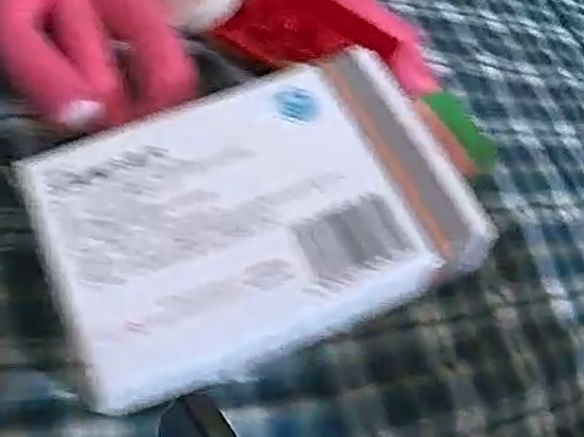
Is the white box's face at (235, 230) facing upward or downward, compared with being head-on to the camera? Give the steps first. Normal (right, down, forward): [0.14, -0.51, -0.85]
Result: up
